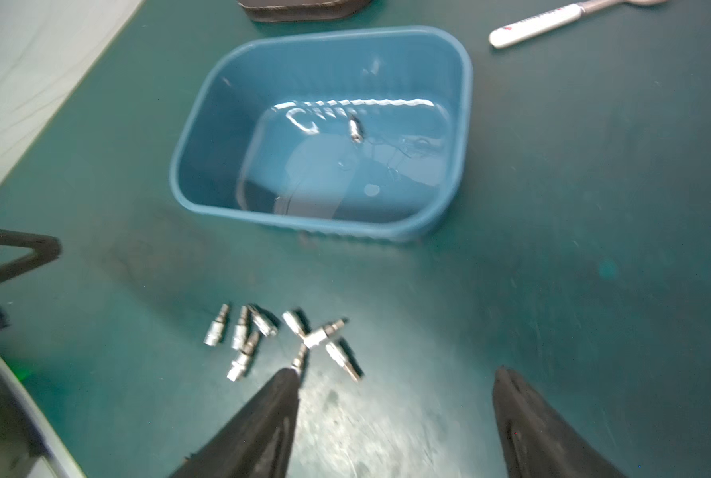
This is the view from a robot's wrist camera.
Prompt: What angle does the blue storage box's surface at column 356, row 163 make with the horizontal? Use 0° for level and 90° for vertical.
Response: 1°

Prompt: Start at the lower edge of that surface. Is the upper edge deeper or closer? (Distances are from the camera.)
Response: deeper

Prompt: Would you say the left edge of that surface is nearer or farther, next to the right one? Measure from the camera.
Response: farther

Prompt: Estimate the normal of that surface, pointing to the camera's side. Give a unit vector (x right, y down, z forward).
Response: (-0.31, -0.29, -0.91)

